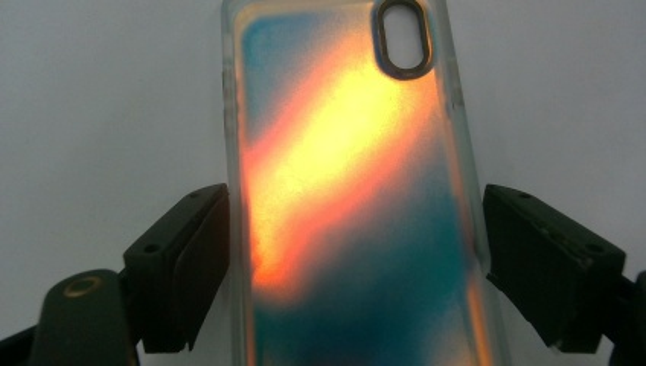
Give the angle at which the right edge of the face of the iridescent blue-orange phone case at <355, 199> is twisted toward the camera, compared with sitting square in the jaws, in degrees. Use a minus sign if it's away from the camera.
-1
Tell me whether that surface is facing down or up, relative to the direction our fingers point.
up
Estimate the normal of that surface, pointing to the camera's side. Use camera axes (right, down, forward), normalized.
(0.01, -0.18, -0.98)
